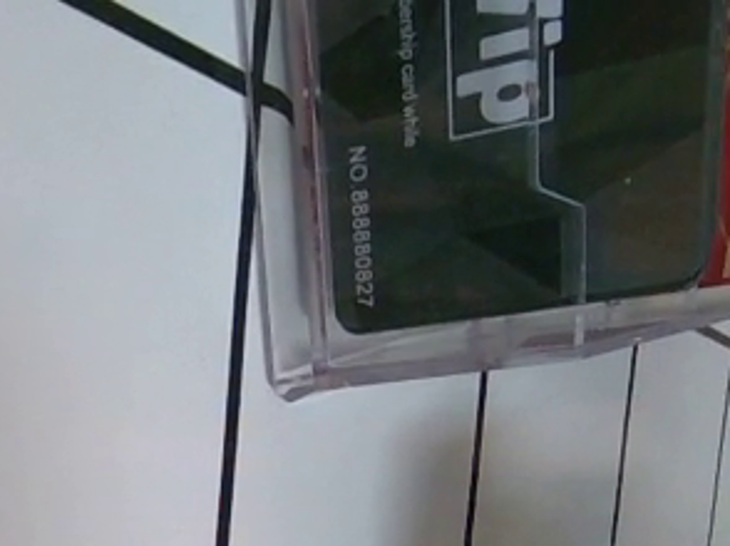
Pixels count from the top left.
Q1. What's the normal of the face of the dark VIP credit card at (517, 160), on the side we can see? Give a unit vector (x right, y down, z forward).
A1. (-0.15, -0.03, -0.99)

